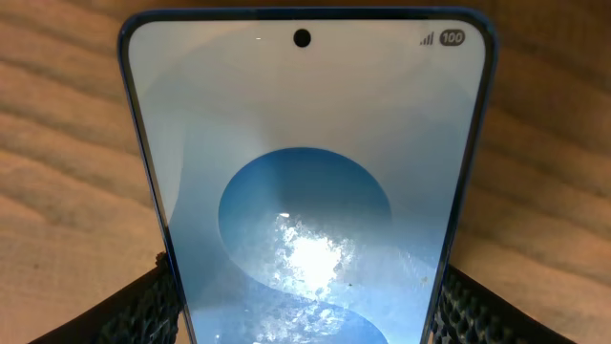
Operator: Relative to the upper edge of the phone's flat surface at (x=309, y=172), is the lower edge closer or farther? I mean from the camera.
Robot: Farther.
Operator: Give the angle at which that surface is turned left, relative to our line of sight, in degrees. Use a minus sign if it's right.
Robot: 3
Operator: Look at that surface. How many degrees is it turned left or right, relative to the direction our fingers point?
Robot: Left by 3 degrees.
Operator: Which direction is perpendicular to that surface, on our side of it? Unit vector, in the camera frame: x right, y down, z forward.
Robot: [-0.06, 0.41, -0.91]
